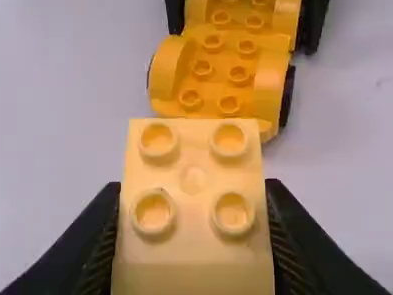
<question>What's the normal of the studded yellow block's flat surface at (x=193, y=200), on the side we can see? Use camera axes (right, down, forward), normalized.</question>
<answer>x=0.00, y=-0.41, z=-0.91</answer>
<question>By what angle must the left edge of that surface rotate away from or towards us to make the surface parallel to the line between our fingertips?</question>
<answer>0°</answer>
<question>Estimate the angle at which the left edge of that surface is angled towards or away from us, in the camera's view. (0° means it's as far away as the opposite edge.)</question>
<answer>1° away</answer>
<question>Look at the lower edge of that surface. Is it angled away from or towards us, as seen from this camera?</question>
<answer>towards</answer>
